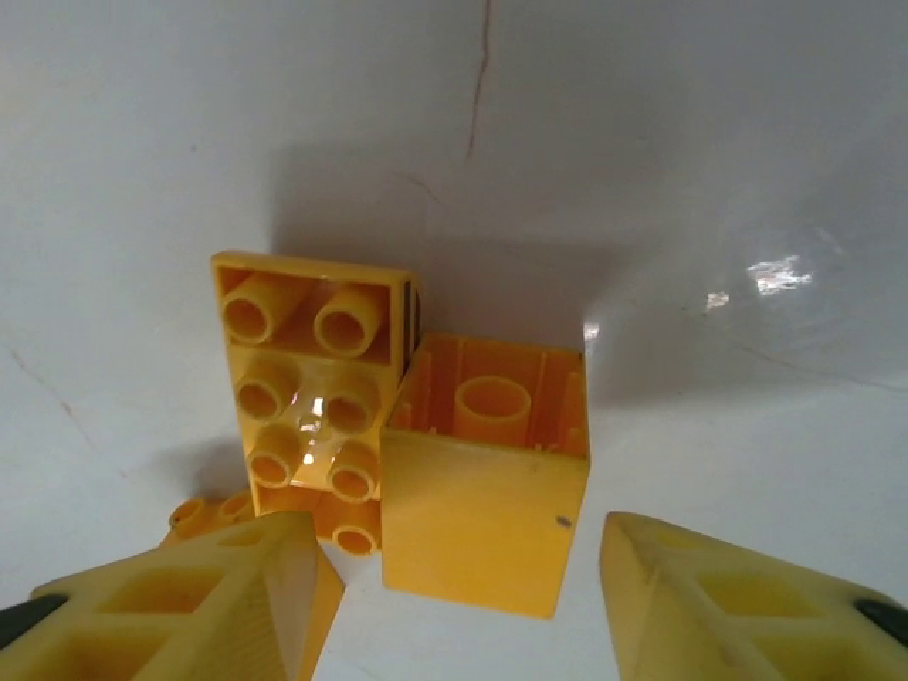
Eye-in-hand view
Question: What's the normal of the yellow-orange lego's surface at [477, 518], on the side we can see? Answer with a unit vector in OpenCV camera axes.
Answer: (-0.18, 0.50, -0.85)

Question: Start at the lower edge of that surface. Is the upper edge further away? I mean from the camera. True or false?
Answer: False.

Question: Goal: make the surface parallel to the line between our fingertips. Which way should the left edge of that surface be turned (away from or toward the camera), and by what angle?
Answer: Turn it 10° toward the camera.

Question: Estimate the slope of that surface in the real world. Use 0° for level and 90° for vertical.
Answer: 1°.

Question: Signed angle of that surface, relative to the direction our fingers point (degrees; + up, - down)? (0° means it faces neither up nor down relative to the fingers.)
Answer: -4

